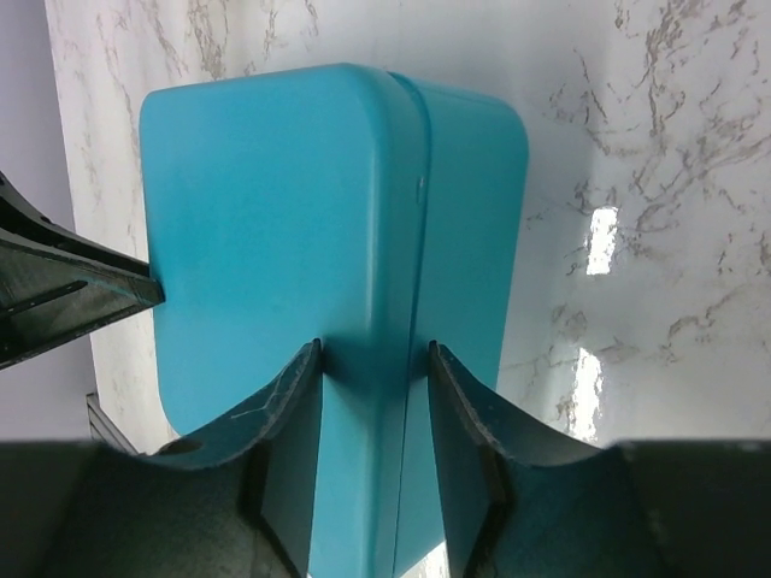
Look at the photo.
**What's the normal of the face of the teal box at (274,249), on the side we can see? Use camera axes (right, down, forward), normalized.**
(-0.71, 0.16, -0.69)

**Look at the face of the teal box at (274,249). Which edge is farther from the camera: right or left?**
left

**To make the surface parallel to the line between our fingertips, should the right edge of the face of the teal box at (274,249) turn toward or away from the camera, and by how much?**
turn it 46 degrees away from the camera

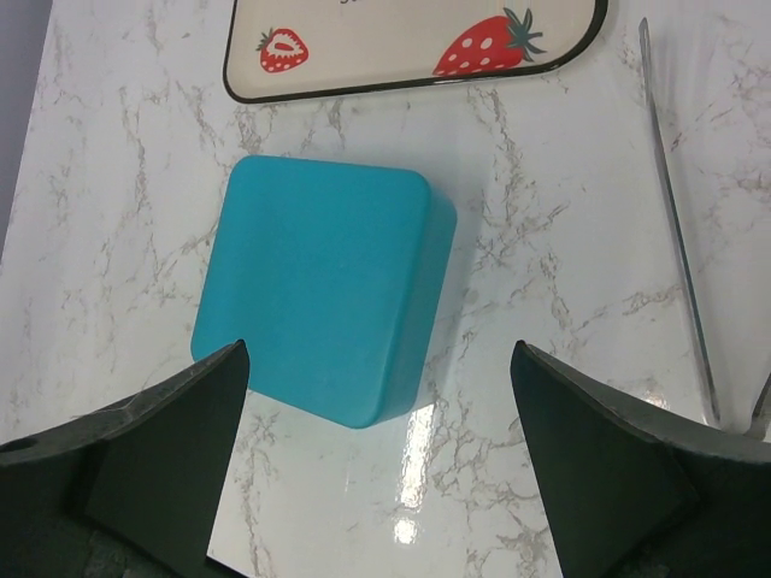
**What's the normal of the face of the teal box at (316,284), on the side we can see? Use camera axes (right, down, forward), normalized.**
(-0.42, -0.11, -0.90)

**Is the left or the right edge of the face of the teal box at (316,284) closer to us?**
right

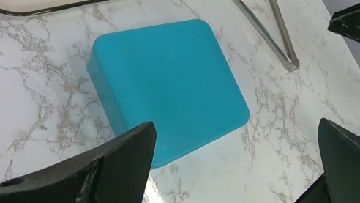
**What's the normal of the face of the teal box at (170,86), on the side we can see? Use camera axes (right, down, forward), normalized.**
(0.36, -0.29, -0.89)

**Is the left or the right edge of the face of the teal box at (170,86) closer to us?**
left

